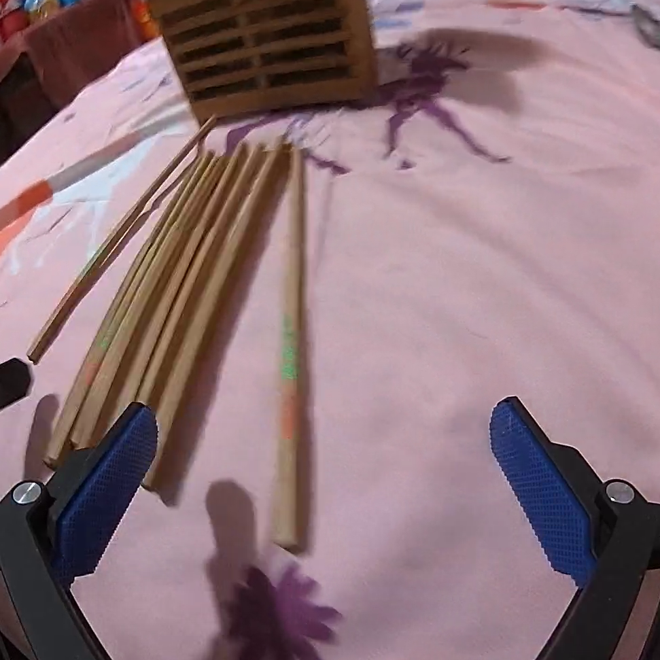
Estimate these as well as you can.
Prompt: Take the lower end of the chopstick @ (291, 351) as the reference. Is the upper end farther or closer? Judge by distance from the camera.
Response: Farther

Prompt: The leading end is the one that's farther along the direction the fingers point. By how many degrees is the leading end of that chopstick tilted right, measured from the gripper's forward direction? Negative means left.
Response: -1

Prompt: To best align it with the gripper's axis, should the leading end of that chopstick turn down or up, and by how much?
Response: Turn it 33° down

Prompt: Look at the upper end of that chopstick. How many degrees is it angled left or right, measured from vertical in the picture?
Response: 2° right

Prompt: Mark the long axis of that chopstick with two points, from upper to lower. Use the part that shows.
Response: (301, 149) and (287, 551)

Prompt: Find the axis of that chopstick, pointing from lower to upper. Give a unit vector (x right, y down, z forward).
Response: (-0.03, -0.81, 0.59)

